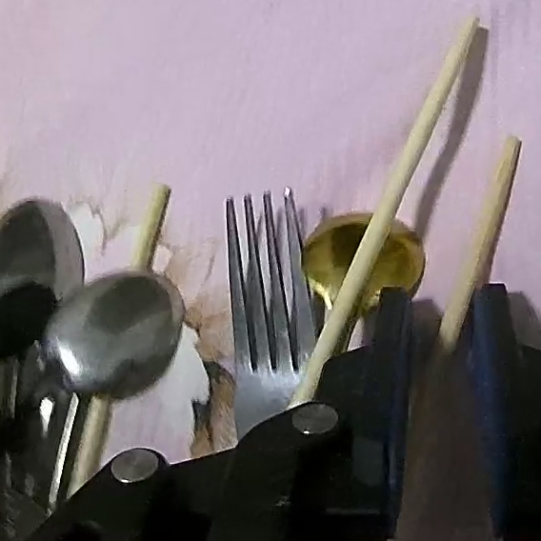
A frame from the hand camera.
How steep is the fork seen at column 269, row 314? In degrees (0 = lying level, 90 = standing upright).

2 degrees.

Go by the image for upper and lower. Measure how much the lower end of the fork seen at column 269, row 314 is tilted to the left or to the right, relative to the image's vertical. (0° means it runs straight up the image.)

3 degrees left.

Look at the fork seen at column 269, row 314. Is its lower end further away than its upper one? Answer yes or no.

No.

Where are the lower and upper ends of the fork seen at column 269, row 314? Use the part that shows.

column 265, row 440 and column 277, row 188

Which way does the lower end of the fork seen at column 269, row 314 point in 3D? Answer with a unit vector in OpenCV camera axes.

x=-0.07, y=0.96, z=-0.27

